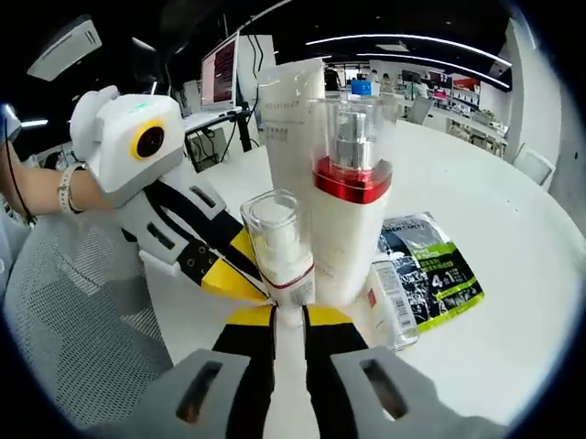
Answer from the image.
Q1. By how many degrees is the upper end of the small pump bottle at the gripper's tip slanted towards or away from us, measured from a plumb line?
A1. away by 4 degrees

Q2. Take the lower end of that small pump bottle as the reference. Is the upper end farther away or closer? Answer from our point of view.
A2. closer

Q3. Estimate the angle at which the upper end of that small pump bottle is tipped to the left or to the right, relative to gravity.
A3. 0 degrees

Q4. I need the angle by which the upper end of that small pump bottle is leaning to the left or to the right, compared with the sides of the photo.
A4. left by 13 degrees

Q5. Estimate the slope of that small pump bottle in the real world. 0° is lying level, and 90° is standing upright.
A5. 86 degrees

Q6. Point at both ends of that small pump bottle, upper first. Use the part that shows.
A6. column 268, row 191 and column 298, row 325

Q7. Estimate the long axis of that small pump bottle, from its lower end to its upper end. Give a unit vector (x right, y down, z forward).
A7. (-0.11, -0.81, -0.58)

